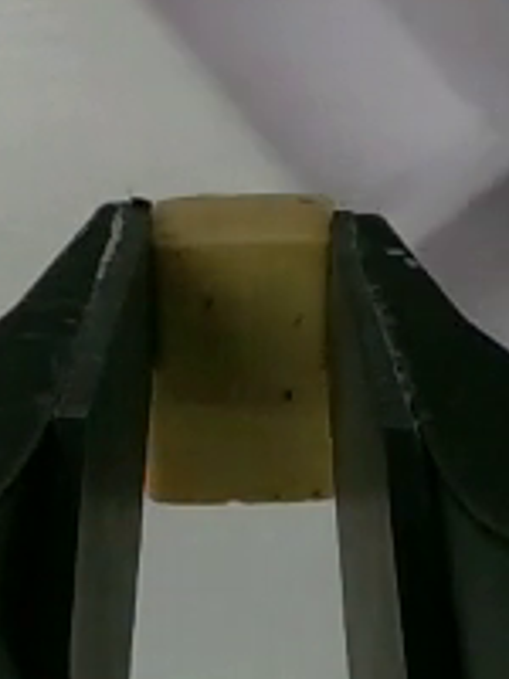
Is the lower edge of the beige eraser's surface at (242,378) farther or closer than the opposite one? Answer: farther
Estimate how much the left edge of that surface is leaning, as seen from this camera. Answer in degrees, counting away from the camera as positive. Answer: -3
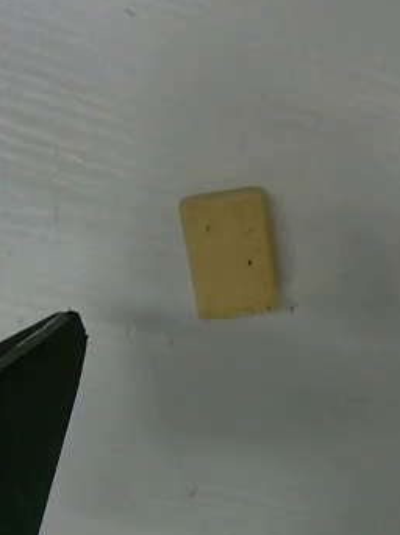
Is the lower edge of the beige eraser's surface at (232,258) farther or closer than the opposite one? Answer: farther
